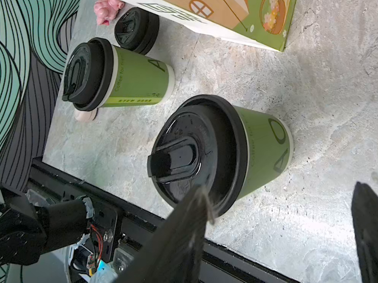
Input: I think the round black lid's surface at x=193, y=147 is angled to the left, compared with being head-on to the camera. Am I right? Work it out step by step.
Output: Normal (right, down, forward): [-0.74, -0.03, -0.67]
Result: yep
